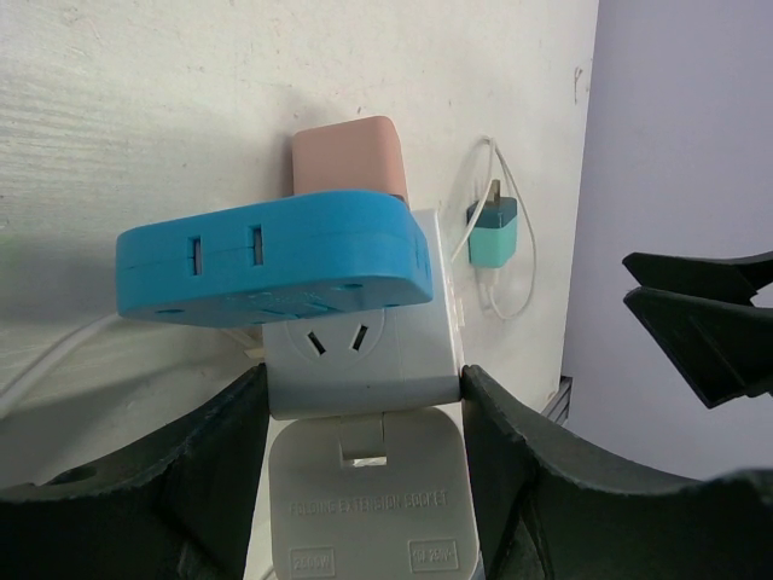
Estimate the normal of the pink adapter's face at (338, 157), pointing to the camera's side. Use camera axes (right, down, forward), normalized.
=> (-0.15, -0.08, -0.99)
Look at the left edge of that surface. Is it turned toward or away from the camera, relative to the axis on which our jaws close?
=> Away from the camera
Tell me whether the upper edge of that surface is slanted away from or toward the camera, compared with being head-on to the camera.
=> Away from the camera
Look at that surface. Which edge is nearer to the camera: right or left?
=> The right edge
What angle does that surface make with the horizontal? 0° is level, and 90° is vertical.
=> 68°
